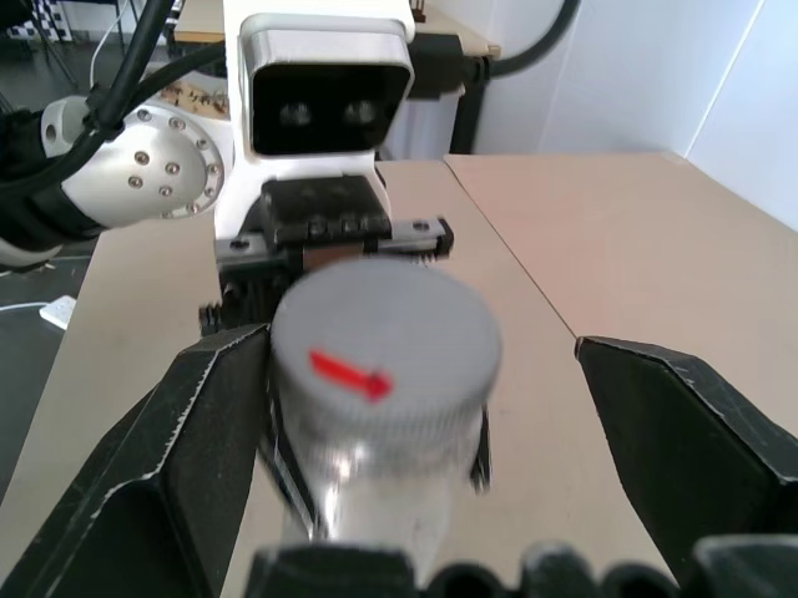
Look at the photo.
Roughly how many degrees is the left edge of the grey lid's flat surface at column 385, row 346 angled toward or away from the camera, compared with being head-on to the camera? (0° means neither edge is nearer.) 5° toward the camera
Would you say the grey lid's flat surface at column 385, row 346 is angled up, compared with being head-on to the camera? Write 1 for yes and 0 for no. 1
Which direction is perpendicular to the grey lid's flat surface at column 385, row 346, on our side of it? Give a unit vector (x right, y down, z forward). [0.08, -0.77, -0.63]
